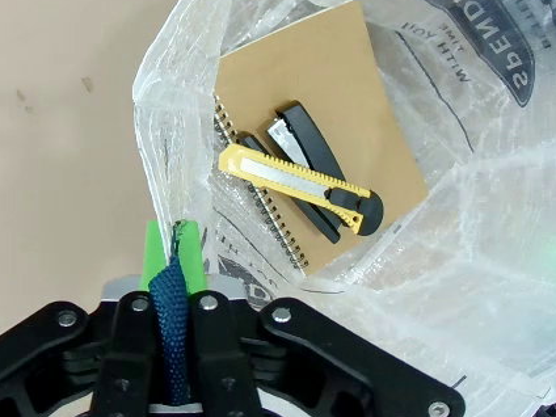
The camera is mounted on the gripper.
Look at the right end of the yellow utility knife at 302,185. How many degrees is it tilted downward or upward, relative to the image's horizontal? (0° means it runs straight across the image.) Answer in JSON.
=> {"direction": "down", "degrees": 22}
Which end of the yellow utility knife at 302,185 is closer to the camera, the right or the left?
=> Left.
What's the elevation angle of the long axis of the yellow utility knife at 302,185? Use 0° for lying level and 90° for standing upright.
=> 7 degrees.
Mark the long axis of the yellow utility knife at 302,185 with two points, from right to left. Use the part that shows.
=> 383,217 and 221,152
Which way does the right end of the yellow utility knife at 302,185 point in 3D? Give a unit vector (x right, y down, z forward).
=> [0.84, 0.31, 0.45]
